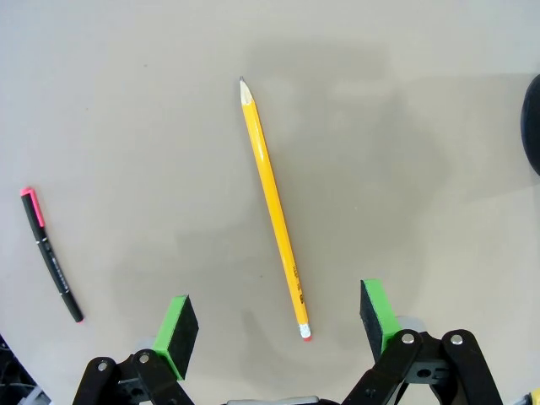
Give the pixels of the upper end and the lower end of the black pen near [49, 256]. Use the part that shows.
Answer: [25, 188] and [80, 322]
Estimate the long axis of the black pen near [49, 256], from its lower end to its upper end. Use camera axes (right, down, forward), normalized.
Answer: [-0.21, -0.94, -0.26]
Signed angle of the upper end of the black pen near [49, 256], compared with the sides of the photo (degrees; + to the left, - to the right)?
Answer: 22
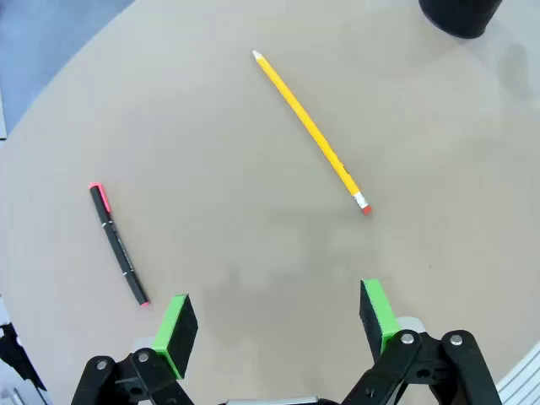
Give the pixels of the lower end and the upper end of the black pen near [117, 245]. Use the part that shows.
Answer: [145, 306] and [93, 182]
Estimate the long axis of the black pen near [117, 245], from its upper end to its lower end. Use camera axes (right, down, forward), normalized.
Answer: [0.49, 0.85, -0.19]
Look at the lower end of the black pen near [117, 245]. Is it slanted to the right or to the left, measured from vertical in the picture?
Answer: to the right
